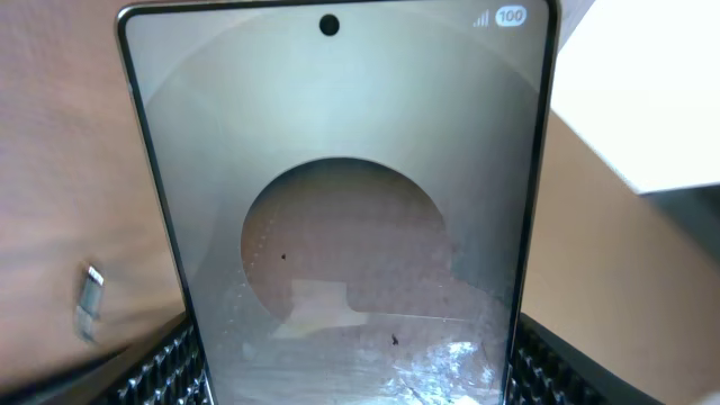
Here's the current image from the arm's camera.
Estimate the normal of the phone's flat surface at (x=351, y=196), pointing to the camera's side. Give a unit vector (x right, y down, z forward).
[-0.05, 0.36, -0.93]

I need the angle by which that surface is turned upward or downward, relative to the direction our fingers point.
Upward by 5 degrees.

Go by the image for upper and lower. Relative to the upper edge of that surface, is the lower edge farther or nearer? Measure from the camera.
Farther.

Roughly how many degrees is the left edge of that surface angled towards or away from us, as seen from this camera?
Away from us by 4 degrees.

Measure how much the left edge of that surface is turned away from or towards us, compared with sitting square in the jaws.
Away from us by 2 degrees.

